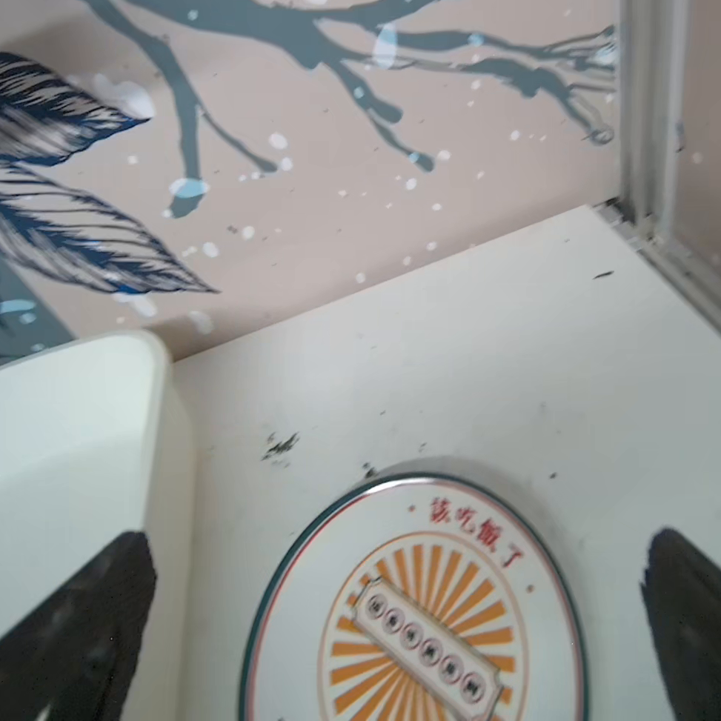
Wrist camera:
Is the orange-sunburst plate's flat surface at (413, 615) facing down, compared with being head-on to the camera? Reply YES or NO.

NO

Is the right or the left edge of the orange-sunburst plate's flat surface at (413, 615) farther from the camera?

Left.

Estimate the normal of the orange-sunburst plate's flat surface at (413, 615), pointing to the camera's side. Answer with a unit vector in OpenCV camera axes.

[-0.30, -0.63, -0.72]

